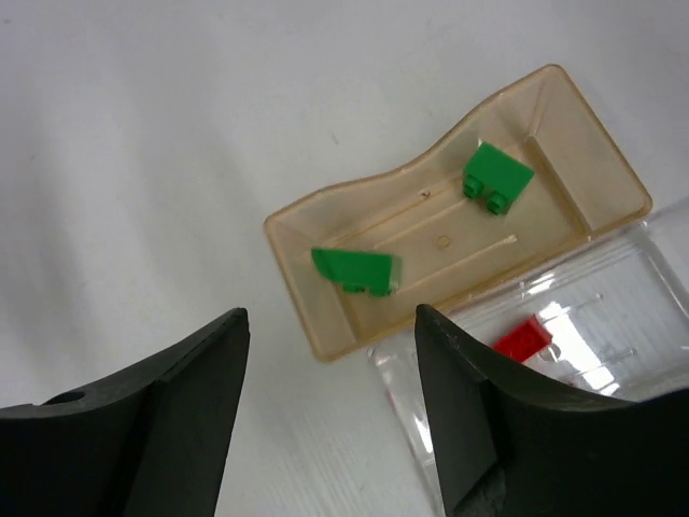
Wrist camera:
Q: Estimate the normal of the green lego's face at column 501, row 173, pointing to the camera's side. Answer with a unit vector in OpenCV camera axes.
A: x=-0.21, y=-0.15, z=-0.97
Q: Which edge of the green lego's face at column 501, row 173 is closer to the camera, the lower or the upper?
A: lower
